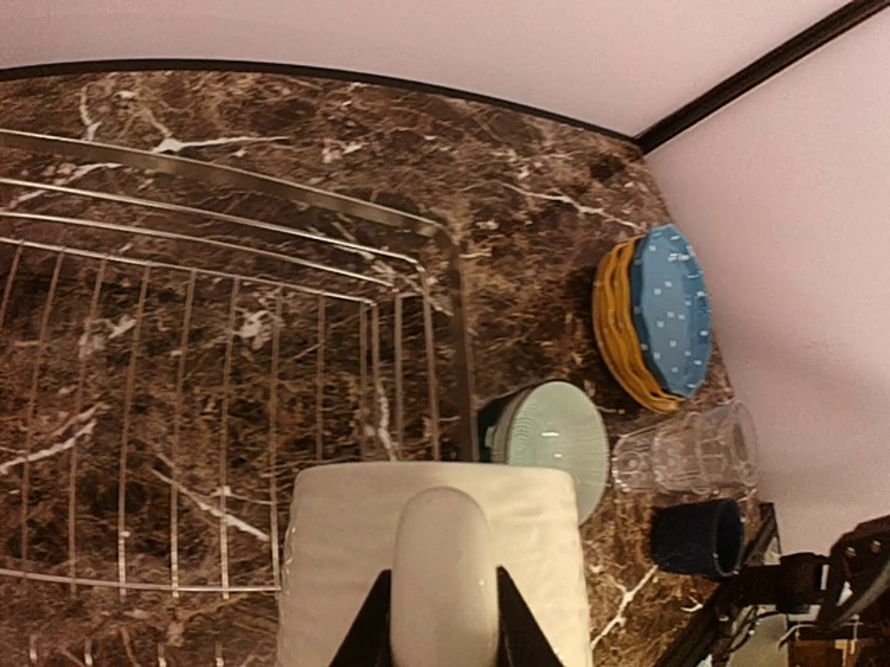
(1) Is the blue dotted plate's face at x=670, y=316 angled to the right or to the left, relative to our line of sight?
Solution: Right.
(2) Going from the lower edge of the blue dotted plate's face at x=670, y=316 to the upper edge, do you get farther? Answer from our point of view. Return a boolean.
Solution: True
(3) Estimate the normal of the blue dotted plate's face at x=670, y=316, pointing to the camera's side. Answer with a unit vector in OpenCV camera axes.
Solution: x=0.61, y=-0.09, z=-0.78
